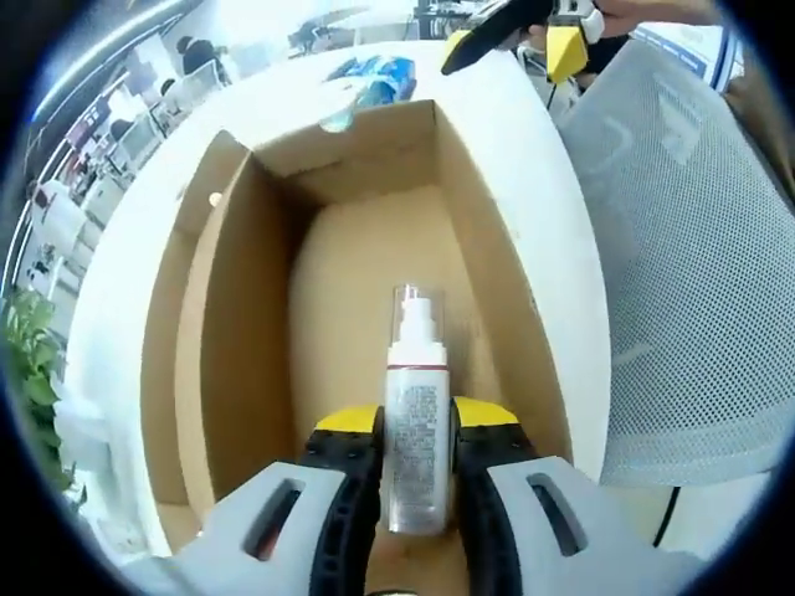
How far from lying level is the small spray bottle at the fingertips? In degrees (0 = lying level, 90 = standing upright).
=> 12 deg
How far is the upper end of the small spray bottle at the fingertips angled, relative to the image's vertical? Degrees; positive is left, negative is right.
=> 0
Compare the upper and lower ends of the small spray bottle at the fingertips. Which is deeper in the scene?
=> The upper end
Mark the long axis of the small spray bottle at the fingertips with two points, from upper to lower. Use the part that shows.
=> (415, 285) and (417, 535)
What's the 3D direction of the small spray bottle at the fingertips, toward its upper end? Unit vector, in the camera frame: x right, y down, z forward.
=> (0.03, -0.83, 0.56)
